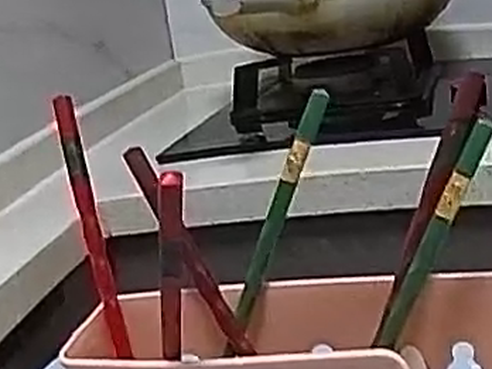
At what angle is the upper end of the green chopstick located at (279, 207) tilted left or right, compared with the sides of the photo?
19° right
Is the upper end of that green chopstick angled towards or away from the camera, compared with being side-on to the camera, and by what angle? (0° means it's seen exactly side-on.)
7° towards the camera
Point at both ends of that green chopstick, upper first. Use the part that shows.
(322, 88) and (240, 327)
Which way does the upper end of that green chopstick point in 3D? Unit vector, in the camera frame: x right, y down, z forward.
(0.30, -0.95, -0.11)
